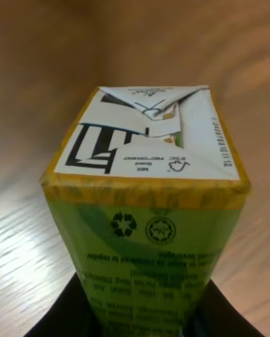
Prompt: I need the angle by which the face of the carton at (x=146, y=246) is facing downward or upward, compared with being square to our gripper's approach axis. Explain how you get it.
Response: Normal (right, down, forward): x=-0.10, y=0.47, z=-0.88
Fingers: x=0.00, y=-0.42, z=0.91
Result: 3 deg down

